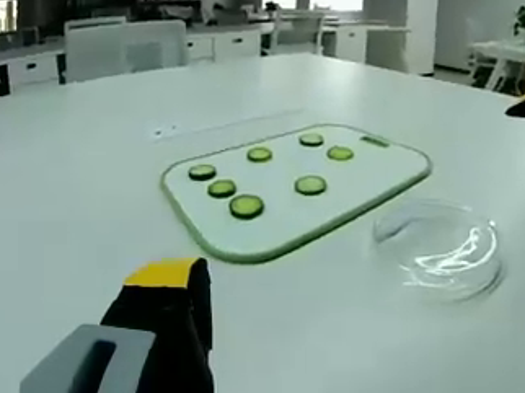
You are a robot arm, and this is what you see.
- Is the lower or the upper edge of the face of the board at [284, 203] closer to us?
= the lower edge
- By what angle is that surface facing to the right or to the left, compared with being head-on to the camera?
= 6 deg to the left
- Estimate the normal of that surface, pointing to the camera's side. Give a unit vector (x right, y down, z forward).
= [-0.08, -0.85, -0.51]
